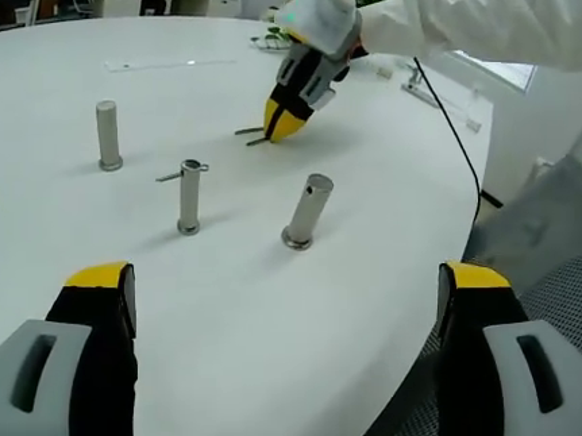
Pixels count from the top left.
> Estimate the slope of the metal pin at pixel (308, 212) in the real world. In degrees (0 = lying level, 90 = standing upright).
88°.
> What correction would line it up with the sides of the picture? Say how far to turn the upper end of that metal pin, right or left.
Turn it left by 23°.
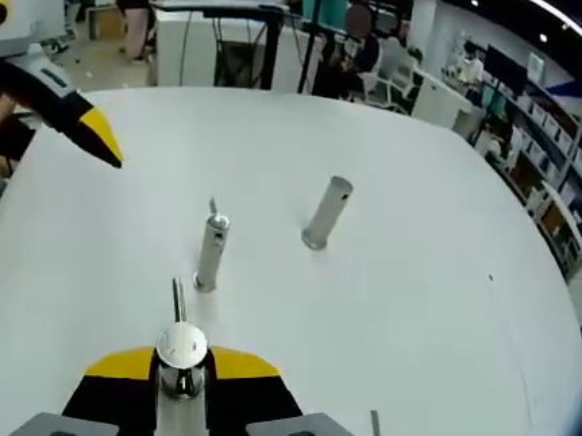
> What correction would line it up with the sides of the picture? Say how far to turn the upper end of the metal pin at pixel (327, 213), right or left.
Turn it left by 27°.
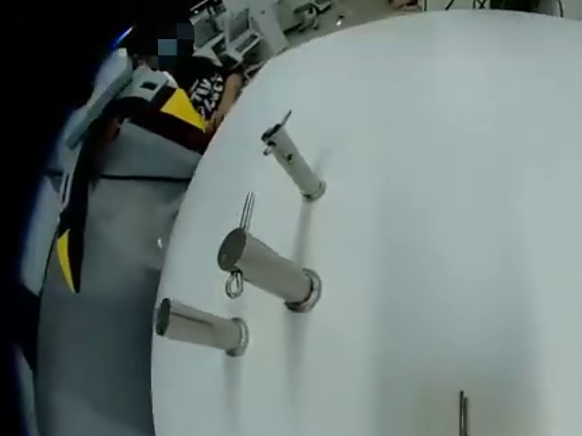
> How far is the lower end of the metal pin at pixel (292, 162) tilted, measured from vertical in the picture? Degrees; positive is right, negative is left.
36
